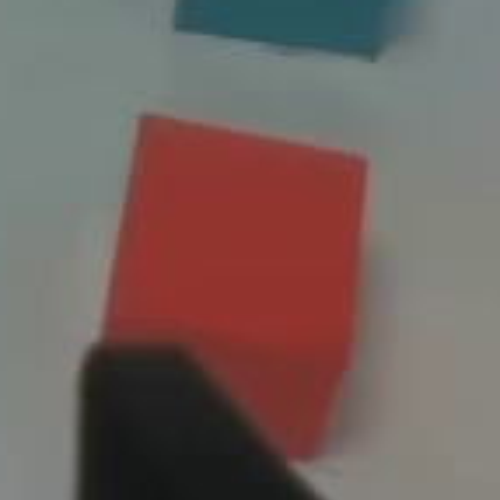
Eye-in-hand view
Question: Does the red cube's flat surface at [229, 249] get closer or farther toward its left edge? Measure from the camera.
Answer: closer

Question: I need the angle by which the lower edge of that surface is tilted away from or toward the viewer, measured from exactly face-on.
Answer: 29° toward the viewer

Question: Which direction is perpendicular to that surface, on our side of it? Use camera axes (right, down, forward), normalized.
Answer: (0.15, -0.48, -0.86)

